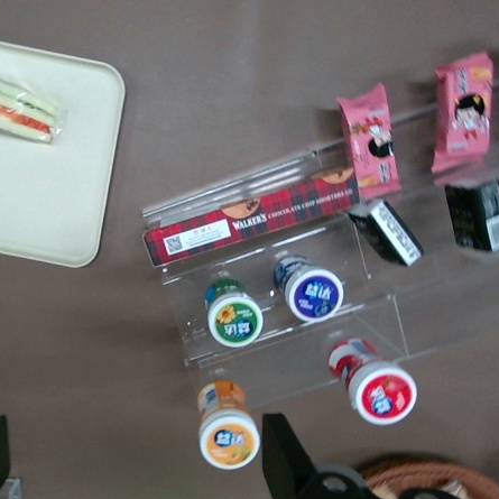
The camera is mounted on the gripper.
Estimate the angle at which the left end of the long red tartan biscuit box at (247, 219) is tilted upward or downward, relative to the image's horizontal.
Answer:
18° down
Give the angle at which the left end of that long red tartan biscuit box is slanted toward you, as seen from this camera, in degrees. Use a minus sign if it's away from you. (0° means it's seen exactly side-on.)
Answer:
7
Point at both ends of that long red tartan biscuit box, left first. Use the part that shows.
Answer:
(148, 251) and (357, 183)
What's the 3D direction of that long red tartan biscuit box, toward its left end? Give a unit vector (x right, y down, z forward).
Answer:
x=-0.95, y=0.30, z=-0.11
